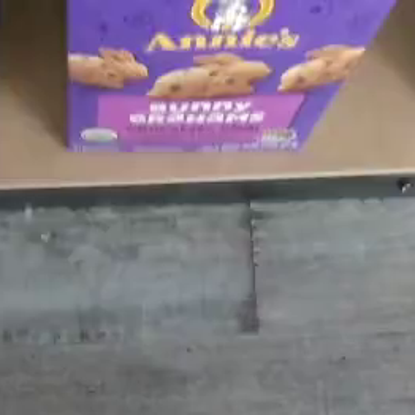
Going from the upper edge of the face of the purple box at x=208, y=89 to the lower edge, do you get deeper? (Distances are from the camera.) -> Yes
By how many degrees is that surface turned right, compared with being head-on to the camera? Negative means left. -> 5
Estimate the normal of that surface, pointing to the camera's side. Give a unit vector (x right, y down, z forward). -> [0.03, 0.96, -0.29]
